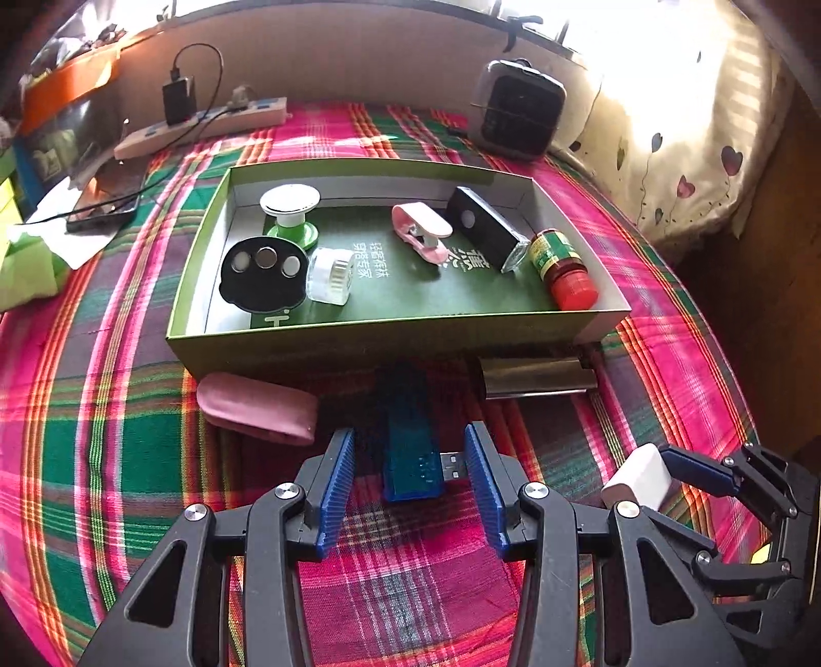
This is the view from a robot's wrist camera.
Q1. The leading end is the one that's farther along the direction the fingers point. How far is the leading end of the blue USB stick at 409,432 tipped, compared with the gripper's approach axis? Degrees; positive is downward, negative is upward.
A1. -37

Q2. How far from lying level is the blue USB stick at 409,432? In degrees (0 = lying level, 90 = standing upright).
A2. 5 degrees

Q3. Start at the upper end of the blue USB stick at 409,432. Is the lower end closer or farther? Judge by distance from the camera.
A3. closer

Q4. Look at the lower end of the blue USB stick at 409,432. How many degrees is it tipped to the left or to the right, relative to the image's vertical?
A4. right by 7 degrees

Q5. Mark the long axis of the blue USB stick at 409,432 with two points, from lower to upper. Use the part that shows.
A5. 418,500 and 400,363

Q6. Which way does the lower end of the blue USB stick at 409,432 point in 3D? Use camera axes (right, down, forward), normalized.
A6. (0.12, 0.76, -0.64)

